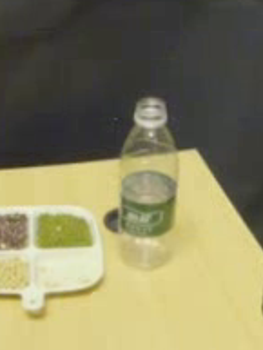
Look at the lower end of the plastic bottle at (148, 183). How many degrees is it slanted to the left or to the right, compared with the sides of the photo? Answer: 3° left
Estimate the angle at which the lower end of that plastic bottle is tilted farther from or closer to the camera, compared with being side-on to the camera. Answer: 30° farther
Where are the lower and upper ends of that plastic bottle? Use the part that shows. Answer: (142, 267) and (152, 98)
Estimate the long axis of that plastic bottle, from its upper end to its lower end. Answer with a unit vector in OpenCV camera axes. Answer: [-0.03, 0.88, 0.47]
